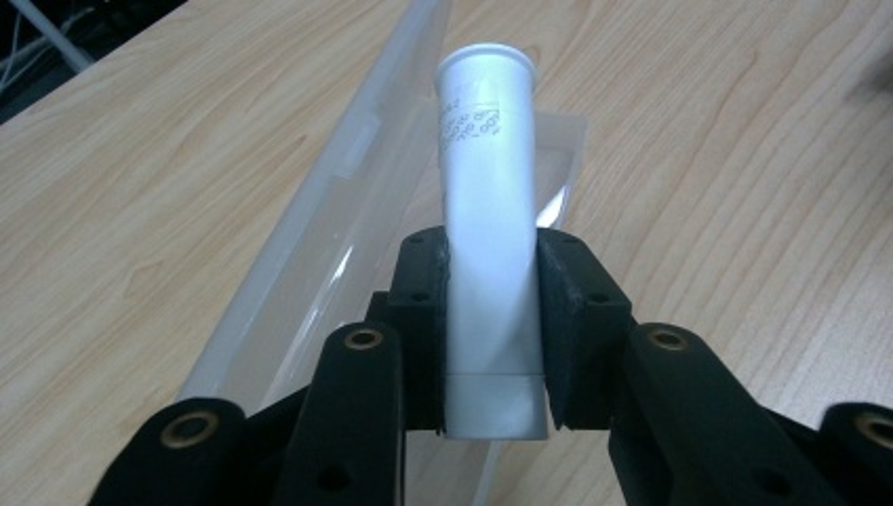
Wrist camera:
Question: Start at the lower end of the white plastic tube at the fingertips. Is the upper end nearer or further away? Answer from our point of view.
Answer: Further away.

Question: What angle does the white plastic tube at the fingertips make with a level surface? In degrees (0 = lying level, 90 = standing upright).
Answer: 15°.

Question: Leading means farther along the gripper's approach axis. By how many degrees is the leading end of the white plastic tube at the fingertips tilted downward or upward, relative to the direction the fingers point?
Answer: 59° up.

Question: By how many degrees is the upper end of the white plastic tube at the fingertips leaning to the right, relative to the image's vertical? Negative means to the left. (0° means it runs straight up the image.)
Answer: -1

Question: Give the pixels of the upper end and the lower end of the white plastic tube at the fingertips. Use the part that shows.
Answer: (488, 44) and (492, 437)

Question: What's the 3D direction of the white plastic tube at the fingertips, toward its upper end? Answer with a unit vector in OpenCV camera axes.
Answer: (0.01, -0.97, 0.24)

